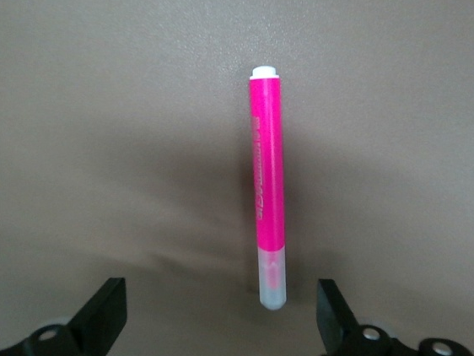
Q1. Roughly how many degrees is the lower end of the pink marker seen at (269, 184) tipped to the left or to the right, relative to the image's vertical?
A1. Right by 2 degrees

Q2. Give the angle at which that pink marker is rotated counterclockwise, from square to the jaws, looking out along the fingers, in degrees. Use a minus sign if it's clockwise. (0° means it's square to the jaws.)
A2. 2

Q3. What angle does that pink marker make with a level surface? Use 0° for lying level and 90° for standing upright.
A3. 3 degrees

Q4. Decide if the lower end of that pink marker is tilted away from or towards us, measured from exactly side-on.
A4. Away

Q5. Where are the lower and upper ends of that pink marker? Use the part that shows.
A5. (274, 309) and (264, 66)

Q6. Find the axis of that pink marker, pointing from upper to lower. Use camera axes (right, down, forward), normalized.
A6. (0.06, 0.95, 0.31)

